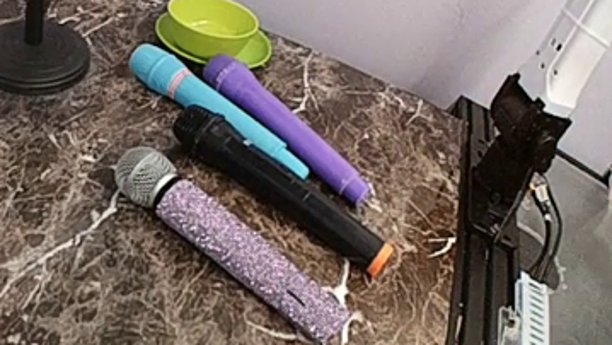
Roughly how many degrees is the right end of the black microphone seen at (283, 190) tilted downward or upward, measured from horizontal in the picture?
35° downward
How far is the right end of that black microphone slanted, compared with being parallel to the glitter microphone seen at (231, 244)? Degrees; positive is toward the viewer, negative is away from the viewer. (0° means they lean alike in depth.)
-2
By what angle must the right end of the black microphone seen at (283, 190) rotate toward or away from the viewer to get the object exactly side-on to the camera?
Turn it 9° away from the viewer
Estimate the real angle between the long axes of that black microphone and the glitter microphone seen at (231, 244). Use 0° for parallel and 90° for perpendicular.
3°
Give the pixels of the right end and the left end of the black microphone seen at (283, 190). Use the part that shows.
(385, 266) and (177, 118)
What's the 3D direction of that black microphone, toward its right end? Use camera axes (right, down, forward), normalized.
[0.81, 0.56, -0.13]
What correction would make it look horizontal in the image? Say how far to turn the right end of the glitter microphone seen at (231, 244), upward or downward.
Turn it 39° upward
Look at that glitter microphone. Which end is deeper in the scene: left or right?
The left end
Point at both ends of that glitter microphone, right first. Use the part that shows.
(338, 333) and (121, 158)
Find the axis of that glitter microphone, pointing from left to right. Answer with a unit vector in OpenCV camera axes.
[0.79, 0.59, -0.17]
